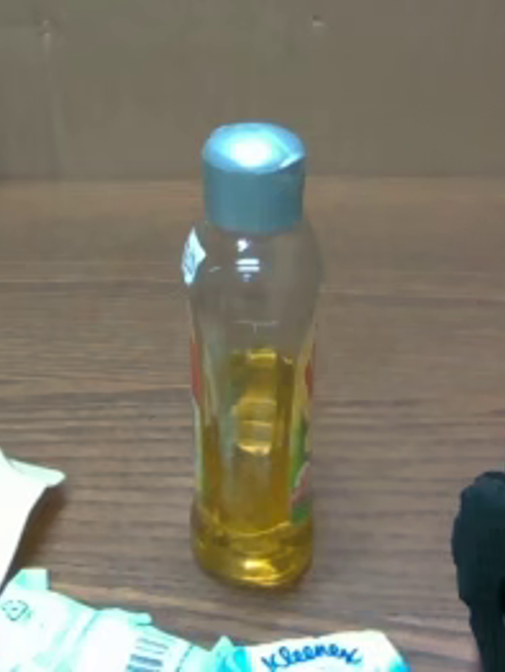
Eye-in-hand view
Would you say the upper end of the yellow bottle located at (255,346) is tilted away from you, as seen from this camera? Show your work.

Ends: upper (255,123); lower (254,585)
Axis, lower to upper (right, down, forward): [0.01, -0.88, -0.47]
Result: no

